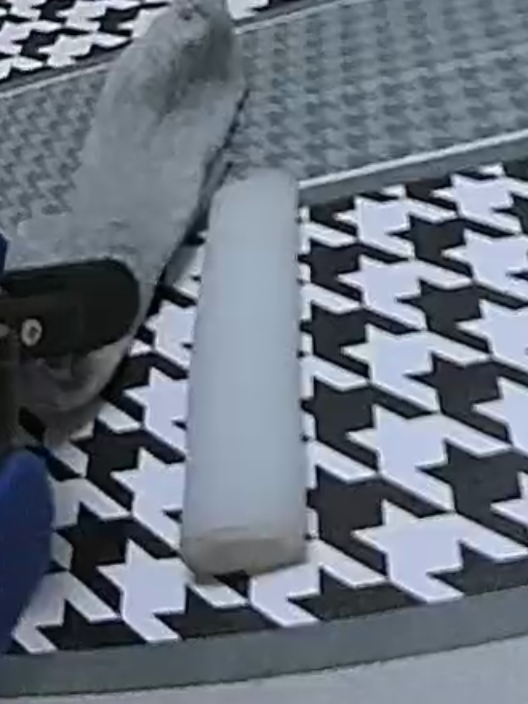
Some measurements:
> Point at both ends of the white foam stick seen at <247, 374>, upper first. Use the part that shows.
<254, 170> and <247, 577>
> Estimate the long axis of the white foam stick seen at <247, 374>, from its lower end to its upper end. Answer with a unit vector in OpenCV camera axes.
[0.01, -0.69, 0.72]
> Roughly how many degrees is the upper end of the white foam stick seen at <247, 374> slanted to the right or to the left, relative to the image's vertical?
1 degree to the right
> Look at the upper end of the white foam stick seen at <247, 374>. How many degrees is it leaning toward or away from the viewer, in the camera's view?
47 degrees away from the viewer
